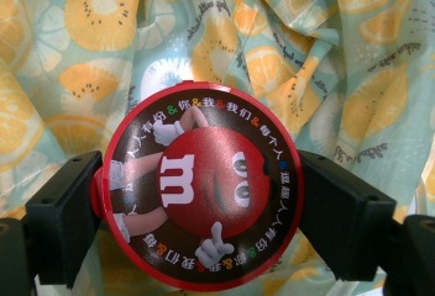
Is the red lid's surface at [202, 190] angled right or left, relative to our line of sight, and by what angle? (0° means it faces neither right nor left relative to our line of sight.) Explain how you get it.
Normal (right, down, forward): x=0.24, y=-0.04, z=-0.97
Result: 10° right

